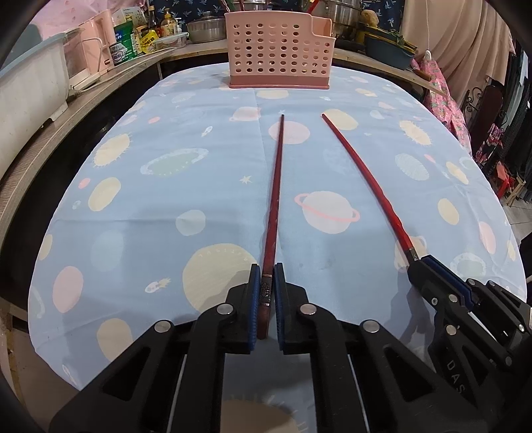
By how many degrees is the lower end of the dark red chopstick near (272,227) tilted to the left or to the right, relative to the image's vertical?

To the left by 6°

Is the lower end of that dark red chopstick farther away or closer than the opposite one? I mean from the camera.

Closer

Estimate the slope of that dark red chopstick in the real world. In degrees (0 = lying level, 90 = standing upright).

0°

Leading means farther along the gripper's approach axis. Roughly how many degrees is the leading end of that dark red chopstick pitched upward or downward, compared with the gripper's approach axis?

Upward by 40°

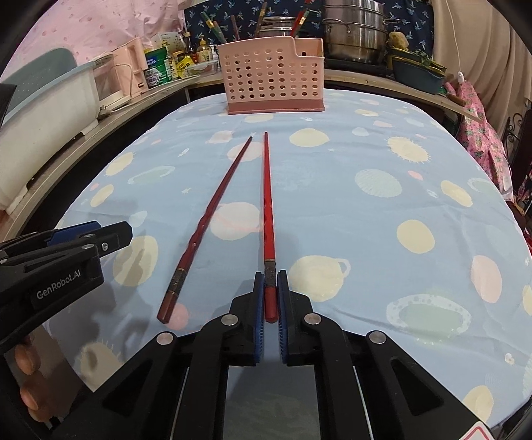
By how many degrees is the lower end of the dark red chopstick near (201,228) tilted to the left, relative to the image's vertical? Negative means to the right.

26

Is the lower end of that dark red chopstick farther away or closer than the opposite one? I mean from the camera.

Closer

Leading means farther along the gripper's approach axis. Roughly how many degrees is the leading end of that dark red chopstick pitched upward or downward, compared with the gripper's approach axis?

Upward by 35°

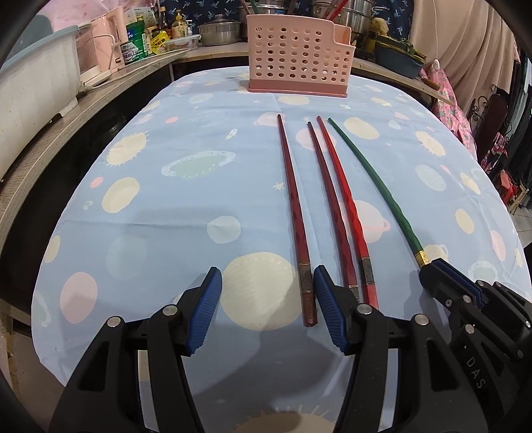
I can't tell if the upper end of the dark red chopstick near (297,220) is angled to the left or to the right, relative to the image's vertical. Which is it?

To the left

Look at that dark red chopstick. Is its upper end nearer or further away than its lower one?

Further away

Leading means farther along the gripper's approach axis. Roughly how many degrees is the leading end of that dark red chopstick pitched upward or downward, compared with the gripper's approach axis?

Upward by 39°

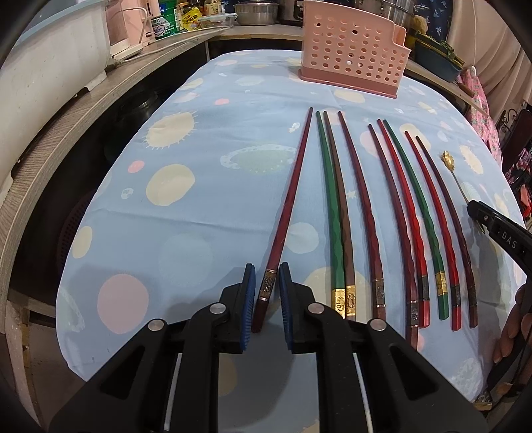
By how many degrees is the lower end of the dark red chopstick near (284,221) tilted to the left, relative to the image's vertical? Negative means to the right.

14

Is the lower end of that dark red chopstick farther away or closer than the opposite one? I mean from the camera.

Closer

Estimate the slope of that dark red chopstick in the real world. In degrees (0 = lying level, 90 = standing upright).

0°

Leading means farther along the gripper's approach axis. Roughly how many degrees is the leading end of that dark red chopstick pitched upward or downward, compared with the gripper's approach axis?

Upward by 45°

